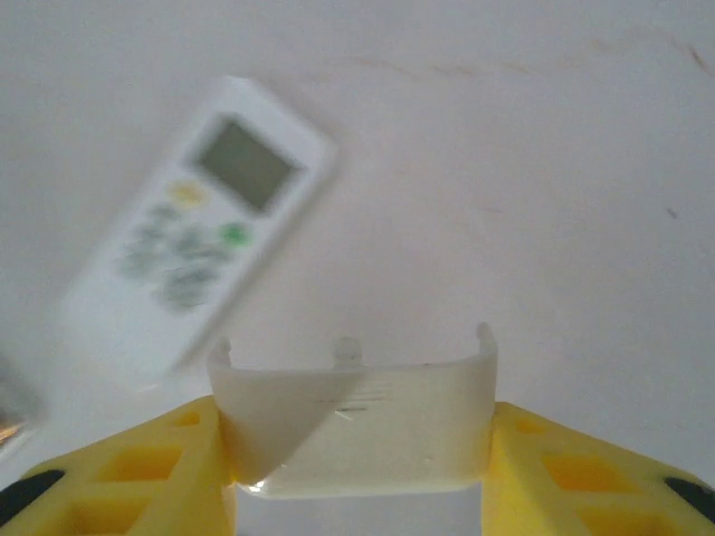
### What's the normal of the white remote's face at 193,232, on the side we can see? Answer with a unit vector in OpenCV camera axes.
x=-0.03, y=0.08, z=-1.00

